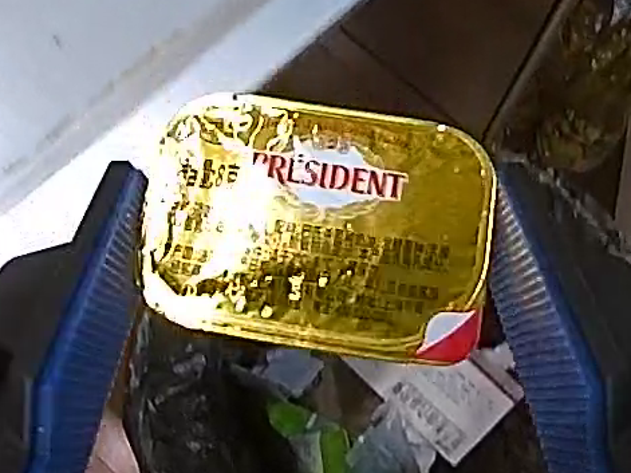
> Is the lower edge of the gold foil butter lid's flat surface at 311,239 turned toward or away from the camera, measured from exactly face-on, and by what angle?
8° toward
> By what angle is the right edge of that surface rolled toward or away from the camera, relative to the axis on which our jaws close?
2° toward
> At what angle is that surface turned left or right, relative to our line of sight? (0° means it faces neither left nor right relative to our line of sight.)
1° left
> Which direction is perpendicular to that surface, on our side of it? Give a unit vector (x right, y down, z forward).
(-0.01, -0.15, -0.99)
